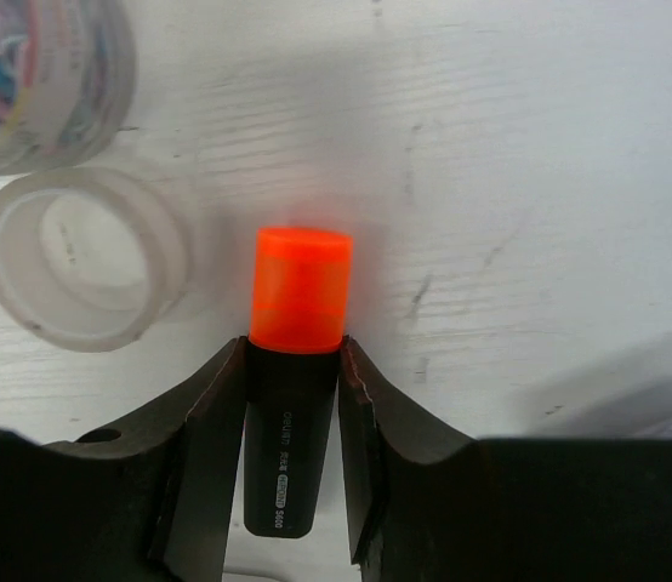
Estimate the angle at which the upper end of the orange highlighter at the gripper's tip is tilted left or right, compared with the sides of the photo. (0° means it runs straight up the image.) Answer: 4 degrees right
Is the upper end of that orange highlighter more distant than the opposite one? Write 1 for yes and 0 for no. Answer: 0
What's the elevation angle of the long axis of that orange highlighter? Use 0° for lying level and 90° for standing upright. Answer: 3 degrees
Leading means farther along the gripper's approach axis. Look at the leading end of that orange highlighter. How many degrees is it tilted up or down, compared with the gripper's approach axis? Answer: 55 degrees up
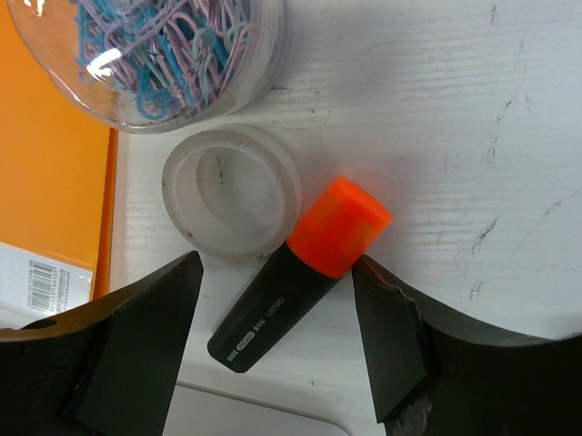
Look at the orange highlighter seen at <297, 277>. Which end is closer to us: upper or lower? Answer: The upper end
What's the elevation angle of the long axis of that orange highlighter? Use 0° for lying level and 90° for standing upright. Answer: 1 degree
